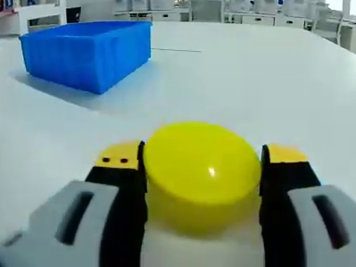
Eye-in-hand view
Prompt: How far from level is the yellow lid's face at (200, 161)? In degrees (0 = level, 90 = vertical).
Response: 9 degrees

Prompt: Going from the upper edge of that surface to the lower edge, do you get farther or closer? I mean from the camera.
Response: closer

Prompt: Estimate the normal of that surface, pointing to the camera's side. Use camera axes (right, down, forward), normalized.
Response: (0.04, -0.68, -0.73)

